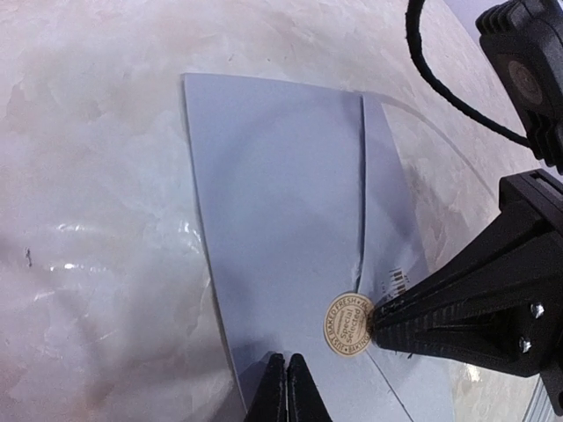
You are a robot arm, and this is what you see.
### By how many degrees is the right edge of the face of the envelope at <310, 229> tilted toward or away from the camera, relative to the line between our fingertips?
Away from the camera by 28 degrees

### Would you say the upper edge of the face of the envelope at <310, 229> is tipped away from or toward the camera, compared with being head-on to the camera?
Away from the camera

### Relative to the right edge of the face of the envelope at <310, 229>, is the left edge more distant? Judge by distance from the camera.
No

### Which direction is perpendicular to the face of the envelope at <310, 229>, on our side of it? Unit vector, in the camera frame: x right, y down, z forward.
(0.46, -0.28, -0.84)

